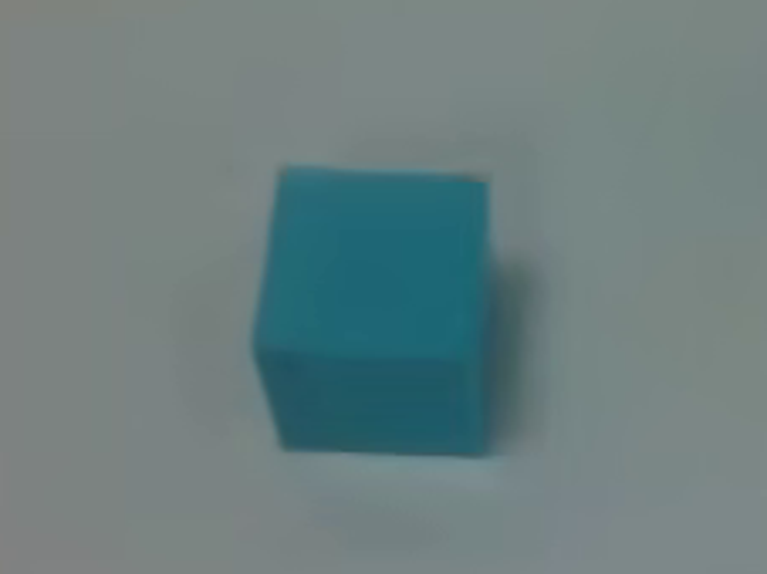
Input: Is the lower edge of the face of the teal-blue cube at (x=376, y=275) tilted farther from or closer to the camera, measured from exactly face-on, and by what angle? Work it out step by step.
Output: Normal (right, down, forward): [-0.09, -0.54, -0.84]
Result: Closer by 33 degrees
